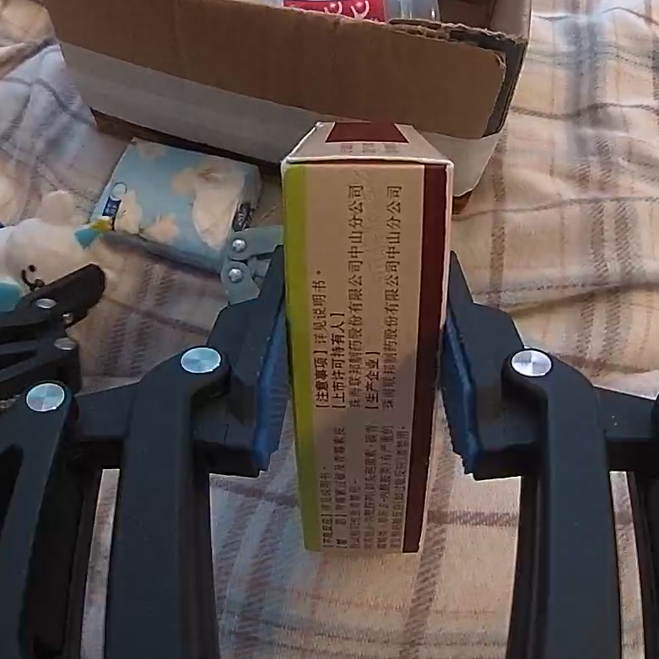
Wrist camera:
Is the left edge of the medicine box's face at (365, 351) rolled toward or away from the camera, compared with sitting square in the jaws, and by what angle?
0°
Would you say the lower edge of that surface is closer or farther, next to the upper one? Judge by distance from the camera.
Farther
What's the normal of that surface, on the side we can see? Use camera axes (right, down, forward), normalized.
(-0.06, 0.45, -0.89)
